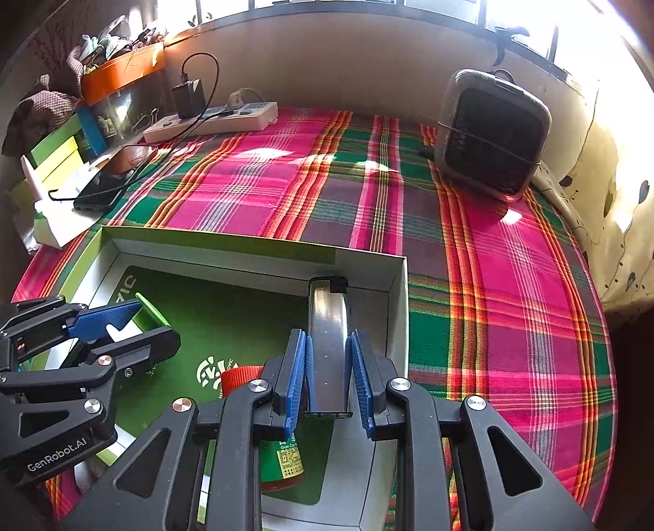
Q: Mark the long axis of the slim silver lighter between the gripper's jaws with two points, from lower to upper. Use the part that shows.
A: (326, 418) and (329, 275)
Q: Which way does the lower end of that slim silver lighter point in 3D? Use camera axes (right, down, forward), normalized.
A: [-0.01, 0.84, -0.55]
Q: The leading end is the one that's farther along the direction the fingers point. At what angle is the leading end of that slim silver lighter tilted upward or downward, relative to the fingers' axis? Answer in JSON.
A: {"direction": "up", "degrees": 44}
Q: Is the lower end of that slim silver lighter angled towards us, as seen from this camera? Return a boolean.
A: True
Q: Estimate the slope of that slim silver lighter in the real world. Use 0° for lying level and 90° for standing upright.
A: 4 degrees
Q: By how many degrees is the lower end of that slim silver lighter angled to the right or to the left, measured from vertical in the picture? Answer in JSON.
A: {"direction": "left", "degrees": 1}
